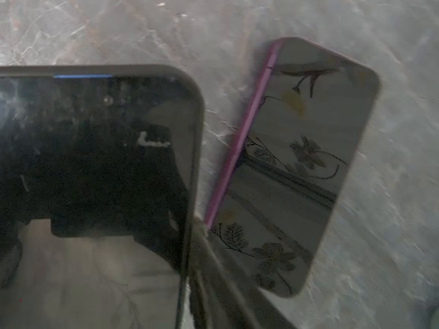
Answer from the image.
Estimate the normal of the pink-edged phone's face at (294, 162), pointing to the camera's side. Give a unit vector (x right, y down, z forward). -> [0.46, 0.25, -0.85]
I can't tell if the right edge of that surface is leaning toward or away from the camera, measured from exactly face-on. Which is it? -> Away from the camera.
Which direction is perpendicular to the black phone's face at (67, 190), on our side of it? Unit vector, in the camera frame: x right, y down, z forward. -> [0.48, 0.41, -0.77]
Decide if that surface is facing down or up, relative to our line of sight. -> Down.
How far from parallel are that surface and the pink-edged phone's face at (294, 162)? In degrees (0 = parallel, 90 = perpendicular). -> 10°.
